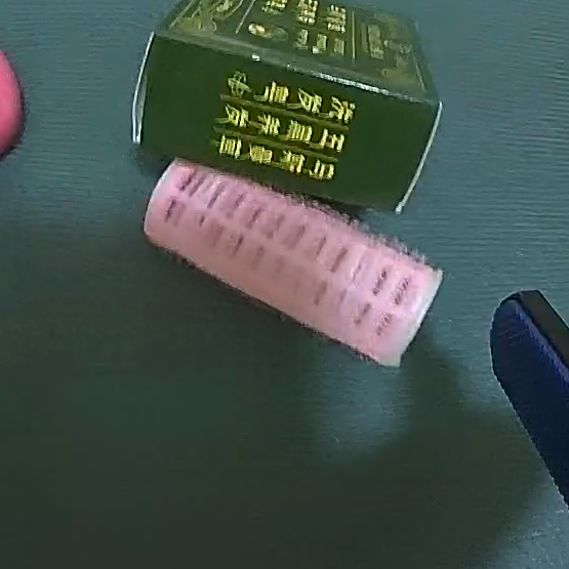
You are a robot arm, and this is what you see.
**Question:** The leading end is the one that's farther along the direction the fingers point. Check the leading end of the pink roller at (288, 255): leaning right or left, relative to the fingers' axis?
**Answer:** left

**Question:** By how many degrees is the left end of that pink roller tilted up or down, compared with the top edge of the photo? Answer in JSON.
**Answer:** {"direction": "up", "degrees": 26}

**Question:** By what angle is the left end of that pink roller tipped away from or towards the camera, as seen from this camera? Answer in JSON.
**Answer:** {"direction": "away", "degrees": 5}

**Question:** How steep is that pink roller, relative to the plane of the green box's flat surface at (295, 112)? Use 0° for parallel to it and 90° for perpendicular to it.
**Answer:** 14°

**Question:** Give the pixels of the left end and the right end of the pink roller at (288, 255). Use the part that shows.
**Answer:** (155, 186) and (423, 319)

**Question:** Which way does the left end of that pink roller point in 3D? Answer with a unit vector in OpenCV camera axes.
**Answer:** (-0.89, -0.45, 0.07)

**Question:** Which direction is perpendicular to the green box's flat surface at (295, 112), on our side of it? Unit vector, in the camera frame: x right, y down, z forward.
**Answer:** (-0.13, 0.67, -0.73)

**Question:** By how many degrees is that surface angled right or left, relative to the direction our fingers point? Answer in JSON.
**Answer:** {"direction": "left", "degrees": 11}

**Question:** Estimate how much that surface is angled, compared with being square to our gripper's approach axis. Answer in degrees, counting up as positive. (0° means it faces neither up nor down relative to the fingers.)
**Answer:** -12

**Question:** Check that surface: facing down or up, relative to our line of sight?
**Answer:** down

